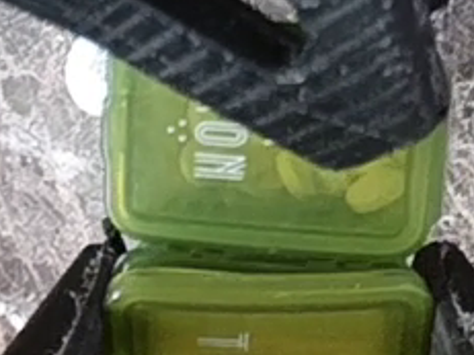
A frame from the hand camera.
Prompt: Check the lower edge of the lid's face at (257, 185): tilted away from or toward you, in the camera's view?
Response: away

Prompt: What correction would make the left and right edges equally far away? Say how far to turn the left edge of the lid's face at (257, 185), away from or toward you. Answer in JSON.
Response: {"turn": "toward", "degrees": 5}

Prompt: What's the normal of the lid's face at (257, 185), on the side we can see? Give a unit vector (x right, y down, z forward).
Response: (-0.11, 0.21, -0.97)

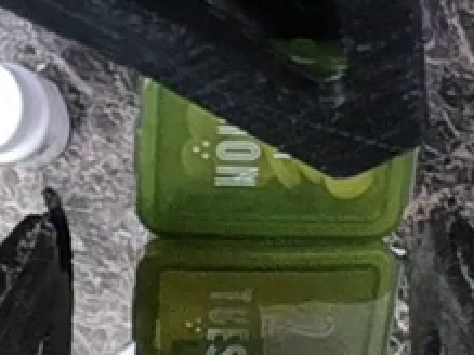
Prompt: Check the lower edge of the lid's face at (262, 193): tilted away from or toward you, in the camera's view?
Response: away

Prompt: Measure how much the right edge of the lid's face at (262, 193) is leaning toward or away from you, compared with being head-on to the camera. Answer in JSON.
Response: {"direction": "away", "degrees": 6}

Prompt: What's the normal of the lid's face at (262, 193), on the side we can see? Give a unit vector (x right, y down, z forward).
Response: (0.06, 0.41, -0.91)

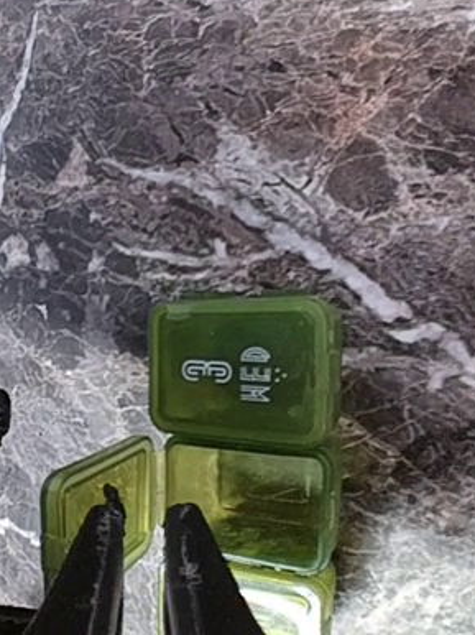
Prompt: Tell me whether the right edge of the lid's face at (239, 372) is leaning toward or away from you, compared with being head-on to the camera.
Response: toward

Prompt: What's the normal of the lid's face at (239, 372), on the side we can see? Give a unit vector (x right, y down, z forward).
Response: (-0.44, 0.04, -0.90)

